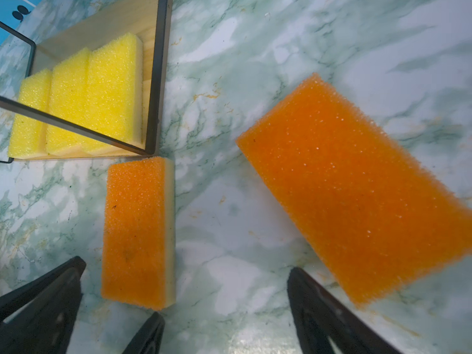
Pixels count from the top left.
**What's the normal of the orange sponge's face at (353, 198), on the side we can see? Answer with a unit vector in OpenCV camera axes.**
x=-0.26, y=-0.12, z=-0.96

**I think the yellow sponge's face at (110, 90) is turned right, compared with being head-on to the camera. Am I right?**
No

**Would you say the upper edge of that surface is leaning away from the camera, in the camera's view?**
Yes

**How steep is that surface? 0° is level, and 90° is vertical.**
1 deg

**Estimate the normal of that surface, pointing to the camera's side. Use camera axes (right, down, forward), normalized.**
x=-0.25, y=-0.12, z=-0.96

